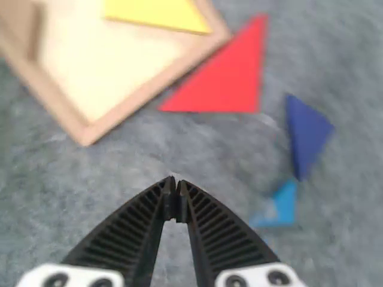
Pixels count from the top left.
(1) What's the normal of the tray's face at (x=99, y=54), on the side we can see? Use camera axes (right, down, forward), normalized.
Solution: (0.09, 0.14, -0.99)
